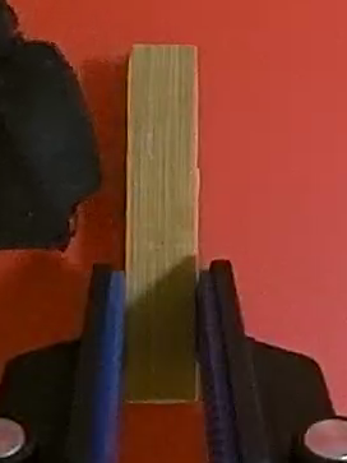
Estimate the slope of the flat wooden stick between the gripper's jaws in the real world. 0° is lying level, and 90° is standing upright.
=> 1 degree.
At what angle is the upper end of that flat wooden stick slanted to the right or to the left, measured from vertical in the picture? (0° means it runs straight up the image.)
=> Right by 1 degree.
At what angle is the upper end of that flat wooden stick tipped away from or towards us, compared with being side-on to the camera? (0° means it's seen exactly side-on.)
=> Away by 7 degrees.
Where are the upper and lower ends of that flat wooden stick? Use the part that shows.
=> x=165, y=45 and x=156, y=403
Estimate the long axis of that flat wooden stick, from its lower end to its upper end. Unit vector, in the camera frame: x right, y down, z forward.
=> [0.02, -0.99, 0.11]
